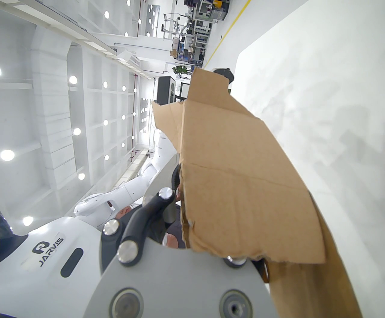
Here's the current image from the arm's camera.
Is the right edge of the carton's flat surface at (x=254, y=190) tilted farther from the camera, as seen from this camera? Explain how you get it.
Normal (right, down, forward): [0.20, -0.60, -0.77]
Result: yes

